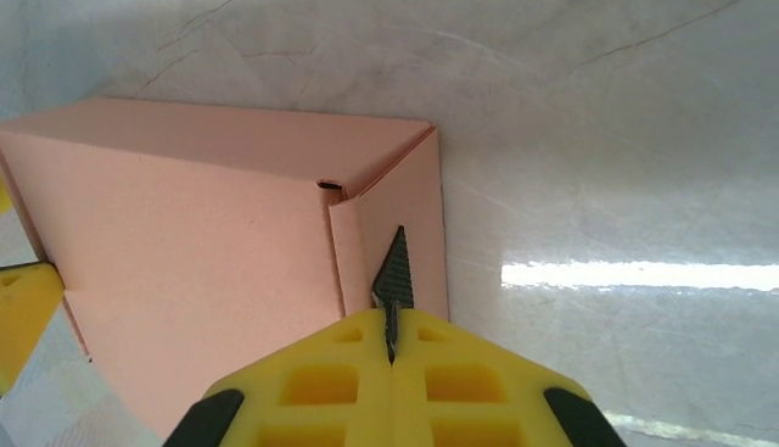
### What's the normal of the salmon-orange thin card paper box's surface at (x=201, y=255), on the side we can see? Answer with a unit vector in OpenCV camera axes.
(-0.48, 0.48, -0.73)

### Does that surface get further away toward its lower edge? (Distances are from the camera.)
yes

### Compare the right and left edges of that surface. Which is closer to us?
right

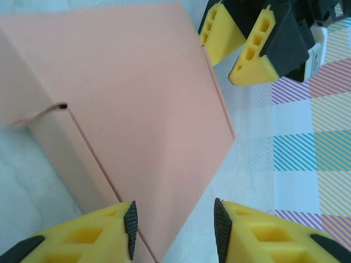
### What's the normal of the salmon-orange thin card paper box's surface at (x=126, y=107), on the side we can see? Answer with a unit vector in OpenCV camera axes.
(0.76, -0.15, -0.63)

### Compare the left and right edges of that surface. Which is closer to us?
left

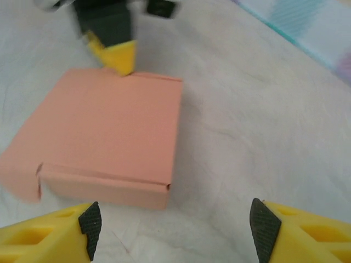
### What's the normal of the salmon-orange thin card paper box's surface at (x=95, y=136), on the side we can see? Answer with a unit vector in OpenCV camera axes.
(0.12, -0.63, -0.77)

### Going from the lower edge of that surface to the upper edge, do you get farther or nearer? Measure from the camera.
farther

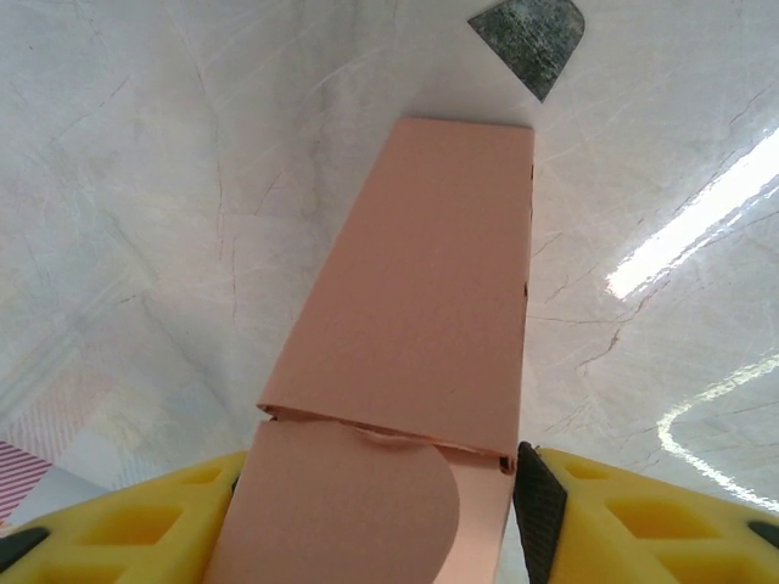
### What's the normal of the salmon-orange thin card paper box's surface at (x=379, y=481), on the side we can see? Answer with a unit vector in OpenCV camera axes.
(-0.07, -0.65, -0.76)

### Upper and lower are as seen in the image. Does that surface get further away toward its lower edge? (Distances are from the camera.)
no

